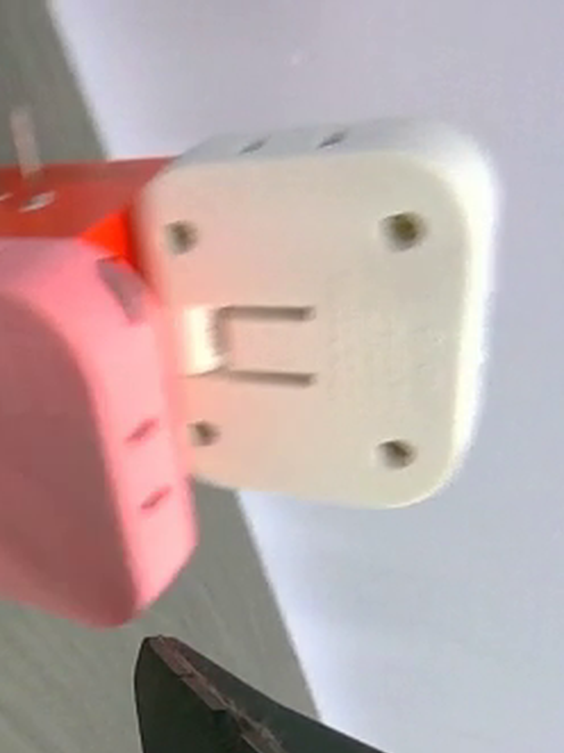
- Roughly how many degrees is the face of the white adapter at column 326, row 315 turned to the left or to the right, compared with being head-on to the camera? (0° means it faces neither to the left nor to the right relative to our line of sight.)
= 21° to the left.
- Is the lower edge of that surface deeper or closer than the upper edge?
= Deeper.
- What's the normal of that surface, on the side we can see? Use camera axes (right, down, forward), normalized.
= (-0.36, 0.48, -0.80)
